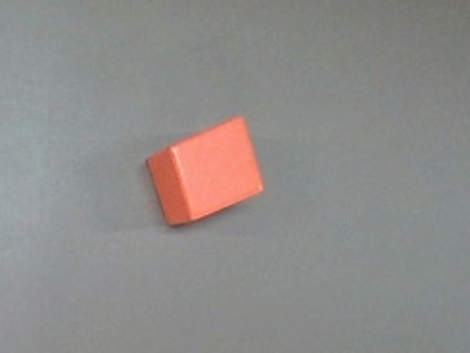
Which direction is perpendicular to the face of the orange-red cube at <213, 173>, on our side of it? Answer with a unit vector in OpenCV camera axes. (0.40, -0.09, -0.91)
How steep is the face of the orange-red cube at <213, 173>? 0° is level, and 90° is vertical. 1°.
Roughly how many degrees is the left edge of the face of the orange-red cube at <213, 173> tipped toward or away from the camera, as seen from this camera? Toward the camera by 22°.
